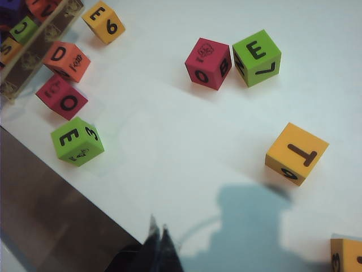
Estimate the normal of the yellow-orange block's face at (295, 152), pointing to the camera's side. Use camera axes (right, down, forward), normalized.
(-0.26, -0.37, -0.89)
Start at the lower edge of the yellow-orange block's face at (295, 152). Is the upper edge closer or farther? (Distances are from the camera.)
farther
